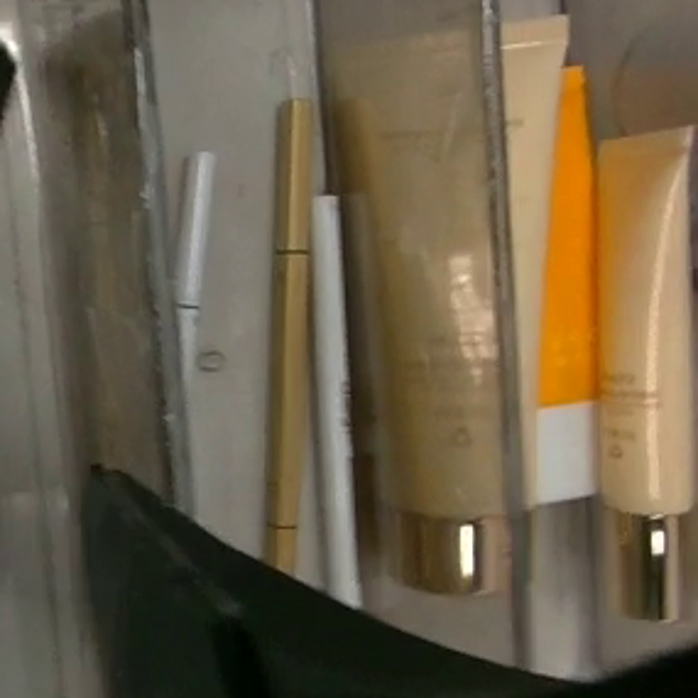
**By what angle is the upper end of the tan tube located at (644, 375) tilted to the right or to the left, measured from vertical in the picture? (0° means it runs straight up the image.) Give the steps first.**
Ends: upper (641, 134); lower (646, 619)
Result: 1° left

